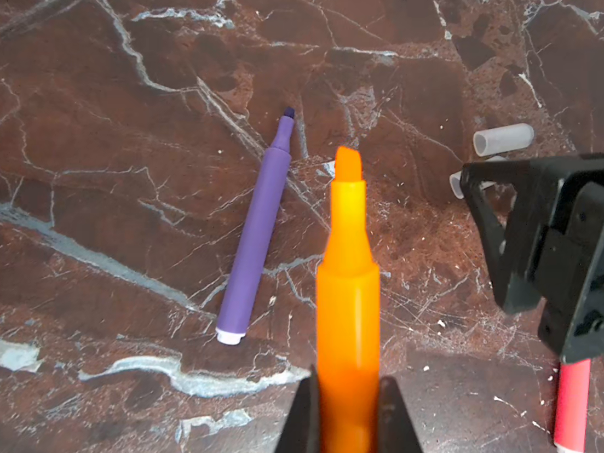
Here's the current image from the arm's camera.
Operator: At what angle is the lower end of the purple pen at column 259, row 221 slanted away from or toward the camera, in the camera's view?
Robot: Toward the camera by 4°.
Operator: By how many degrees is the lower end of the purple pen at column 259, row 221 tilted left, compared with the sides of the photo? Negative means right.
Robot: 14
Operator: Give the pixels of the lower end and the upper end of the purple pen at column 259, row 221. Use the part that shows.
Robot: column 228, row 344 and column 288, row 107
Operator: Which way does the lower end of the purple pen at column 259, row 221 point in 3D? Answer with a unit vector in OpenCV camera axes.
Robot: [-0.23, 0.97, -0.08]
